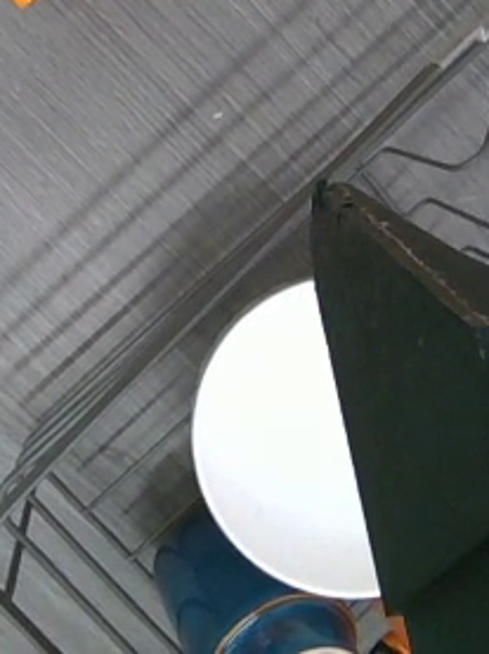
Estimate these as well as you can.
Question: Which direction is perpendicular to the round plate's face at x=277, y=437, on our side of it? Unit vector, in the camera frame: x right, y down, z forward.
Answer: (0.28, 0.21, -0.94)

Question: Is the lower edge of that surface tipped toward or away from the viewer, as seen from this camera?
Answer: Away from the viewer.

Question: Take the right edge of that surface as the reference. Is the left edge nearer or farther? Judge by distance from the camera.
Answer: Nearer.

